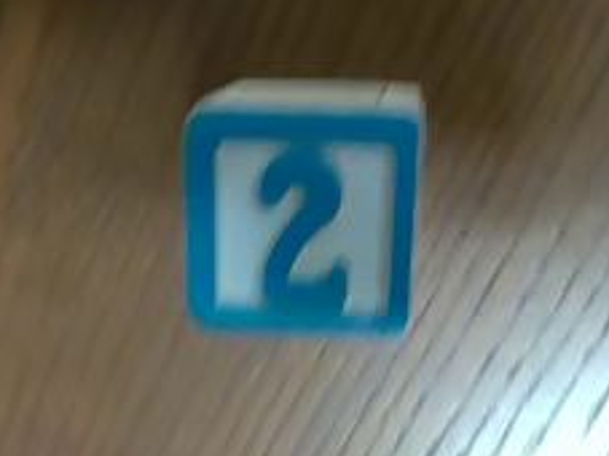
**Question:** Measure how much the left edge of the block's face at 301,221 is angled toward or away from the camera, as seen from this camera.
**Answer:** Away from the camera by 6°

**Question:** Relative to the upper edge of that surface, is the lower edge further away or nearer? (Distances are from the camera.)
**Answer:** Further away

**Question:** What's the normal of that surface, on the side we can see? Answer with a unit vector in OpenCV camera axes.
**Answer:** x=-0.11, y=0.23, z=-0.97

